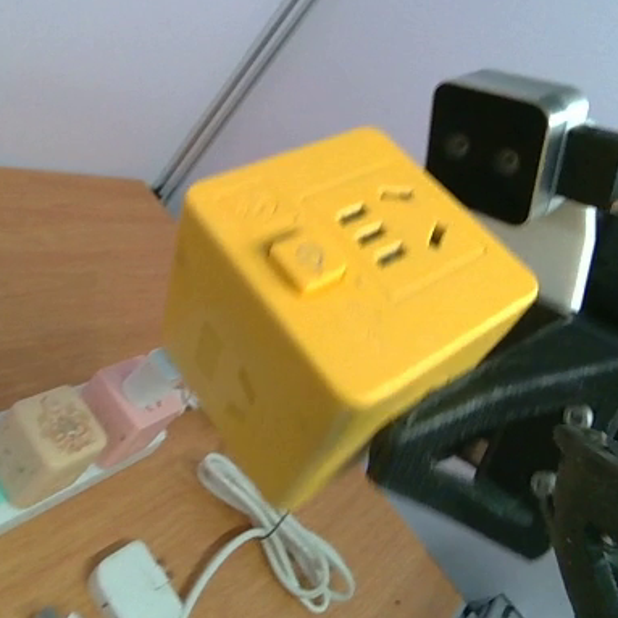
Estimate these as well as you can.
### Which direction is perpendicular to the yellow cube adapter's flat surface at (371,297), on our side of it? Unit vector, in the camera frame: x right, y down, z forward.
(0.24, -0.55, -0.80)

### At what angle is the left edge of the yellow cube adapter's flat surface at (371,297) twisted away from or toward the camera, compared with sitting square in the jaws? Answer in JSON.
{"direction": "toward", "degrees": 9}

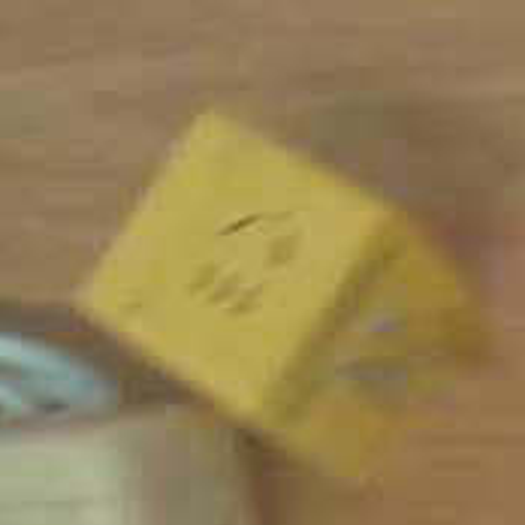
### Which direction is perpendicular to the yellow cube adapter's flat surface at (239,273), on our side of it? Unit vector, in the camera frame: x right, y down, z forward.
(-0.48, -0.42, -0.77)

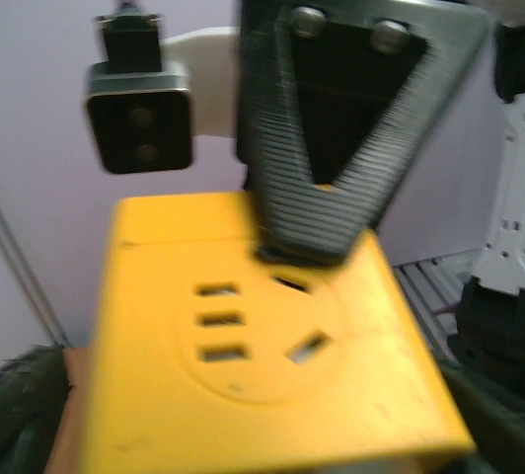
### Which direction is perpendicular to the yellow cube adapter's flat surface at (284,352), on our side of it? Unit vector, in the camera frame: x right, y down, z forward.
(0.04, -0.61, -0.79)

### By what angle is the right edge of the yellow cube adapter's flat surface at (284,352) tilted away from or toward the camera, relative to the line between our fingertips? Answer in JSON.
{"direction": "toward", "degrees": 1}

